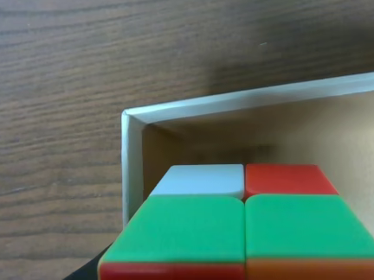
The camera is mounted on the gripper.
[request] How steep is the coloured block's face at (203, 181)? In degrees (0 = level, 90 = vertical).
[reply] 62°
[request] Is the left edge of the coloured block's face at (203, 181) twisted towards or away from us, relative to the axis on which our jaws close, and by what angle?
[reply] 1° away
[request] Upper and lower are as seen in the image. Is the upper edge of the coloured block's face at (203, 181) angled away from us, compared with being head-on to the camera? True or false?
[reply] true
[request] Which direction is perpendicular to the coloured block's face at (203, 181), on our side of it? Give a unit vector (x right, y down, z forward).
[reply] x=-0.06, y=-0.95, z=-0.30
